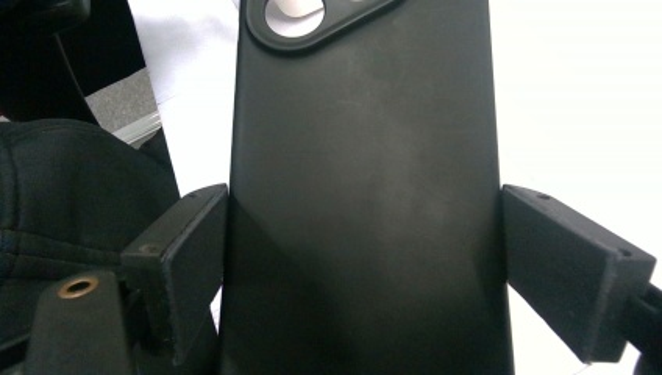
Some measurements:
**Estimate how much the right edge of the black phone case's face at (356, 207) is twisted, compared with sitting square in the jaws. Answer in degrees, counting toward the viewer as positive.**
2

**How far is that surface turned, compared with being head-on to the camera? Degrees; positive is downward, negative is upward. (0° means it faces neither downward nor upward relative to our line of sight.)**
-4

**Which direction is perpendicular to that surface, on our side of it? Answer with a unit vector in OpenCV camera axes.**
[-0.02, -0.13, -0.99]

